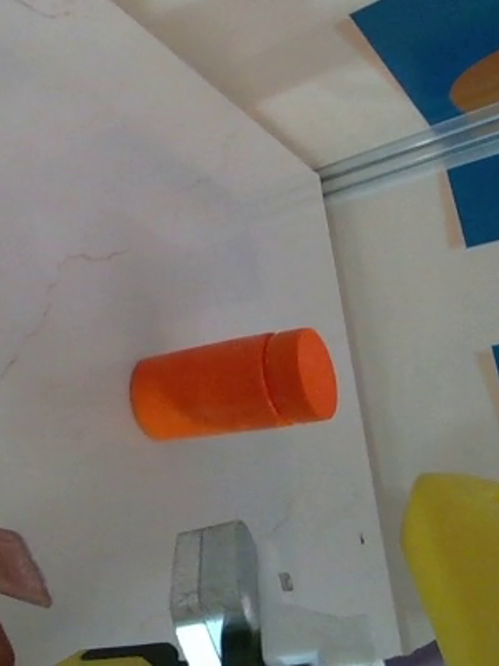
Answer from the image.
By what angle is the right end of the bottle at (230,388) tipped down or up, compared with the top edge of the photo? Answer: Up by 9°.
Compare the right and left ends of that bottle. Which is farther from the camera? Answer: The left end.
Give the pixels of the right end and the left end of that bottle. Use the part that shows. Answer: (336,371) and (130,404)
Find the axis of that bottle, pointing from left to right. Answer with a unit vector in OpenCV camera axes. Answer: x=0.89, y=-0.20, z=-0.42
